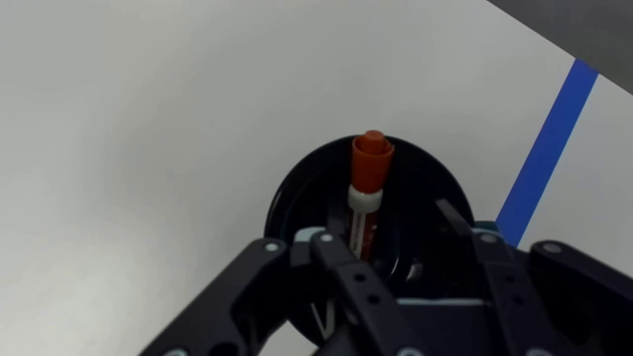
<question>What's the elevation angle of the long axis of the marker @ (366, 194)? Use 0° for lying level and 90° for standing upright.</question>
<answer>43 degrees</answer>
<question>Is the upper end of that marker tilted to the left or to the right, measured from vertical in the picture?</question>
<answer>right</answer>
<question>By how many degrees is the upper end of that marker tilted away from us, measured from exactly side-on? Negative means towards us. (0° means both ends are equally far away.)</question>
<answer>-37</answer>
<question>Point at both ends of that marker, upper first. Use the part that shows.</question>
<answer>(375, 130) and (357, 258)</answer>
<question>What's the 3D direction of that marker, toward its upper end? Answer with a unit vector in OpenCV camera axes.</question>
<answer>(0.04, -0.83, -0.55)</answer>
